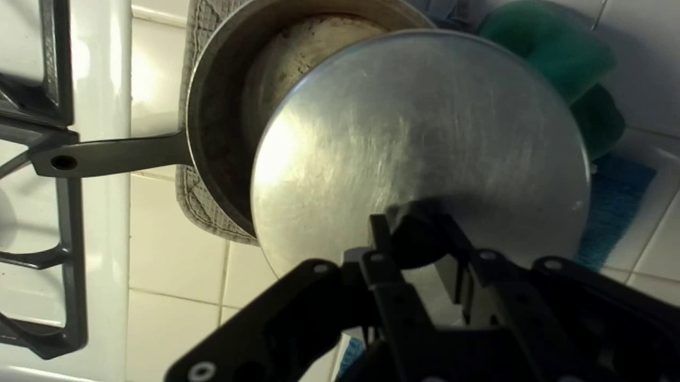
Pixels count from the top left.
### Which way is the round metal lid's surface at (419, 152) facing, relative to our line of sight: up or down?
down

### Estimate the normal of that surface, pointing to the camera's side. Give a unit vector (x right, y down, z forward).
(-0.07, 0.30, -0.95)

